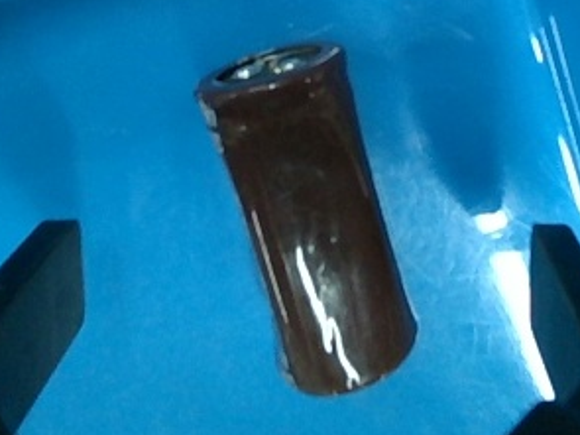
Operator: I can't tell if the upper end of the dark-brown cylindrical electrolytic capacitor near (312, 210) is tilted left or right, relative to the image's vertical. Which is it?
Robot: Left
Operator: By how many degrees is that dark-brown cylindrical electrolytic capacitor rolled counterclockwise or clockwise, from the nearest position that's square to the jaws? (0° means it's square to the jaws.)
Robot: 15° counterclockwise
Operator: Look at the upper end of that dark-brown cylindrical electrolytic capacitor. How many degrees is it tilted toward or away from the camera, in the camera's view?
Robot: 25° toward the camera
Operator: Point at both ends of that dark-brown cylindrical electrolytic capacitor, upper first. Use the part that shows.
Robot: (263, 53) and (367, 385)
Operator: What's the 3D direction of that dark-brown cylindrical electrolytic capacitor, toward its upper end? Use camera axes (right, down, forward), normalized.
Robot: [-0.30, -0.87, -0.40]
